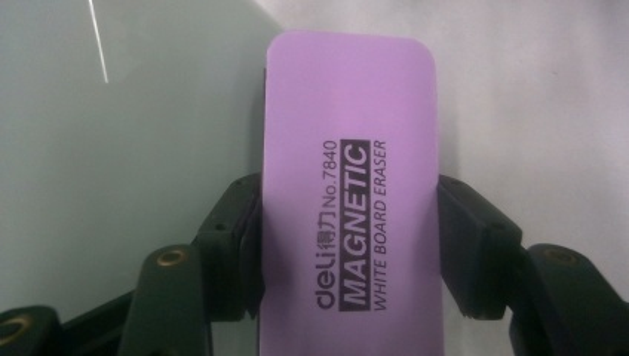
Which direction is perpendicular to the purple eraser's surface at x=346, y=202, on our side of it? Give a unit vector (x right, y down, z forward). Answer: (0.09, -0.15, -0.98)
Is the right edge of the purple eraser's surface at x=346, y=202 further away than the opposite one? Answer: Yes.
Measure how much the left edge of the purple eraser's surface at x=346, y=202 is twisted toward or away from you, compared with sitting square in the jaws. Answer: Toward me by 5 degrees.
